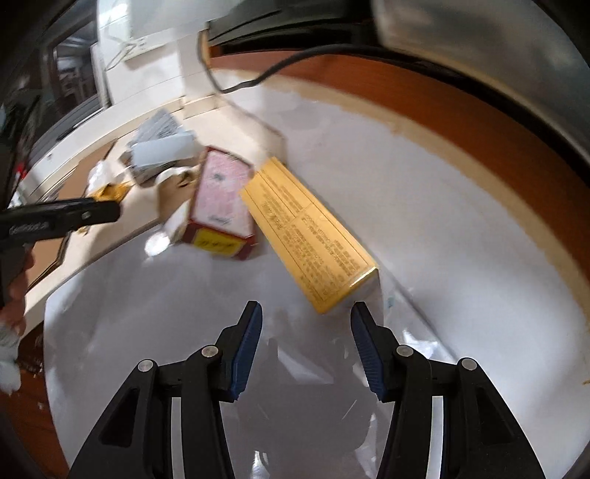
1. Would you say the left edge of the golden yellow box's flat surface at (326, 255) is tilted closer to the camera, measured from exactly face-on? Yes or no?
no
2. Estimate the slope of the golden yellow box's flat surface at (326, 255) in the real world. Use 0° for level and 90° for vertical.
32°
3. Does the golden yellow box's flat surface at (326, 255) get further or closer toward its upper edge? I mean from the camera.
further
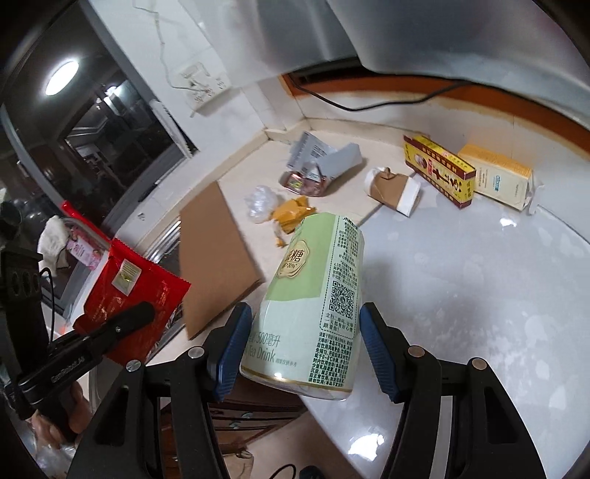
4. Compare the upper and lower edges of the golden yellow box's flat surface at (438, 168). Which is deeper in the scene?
the lower edge
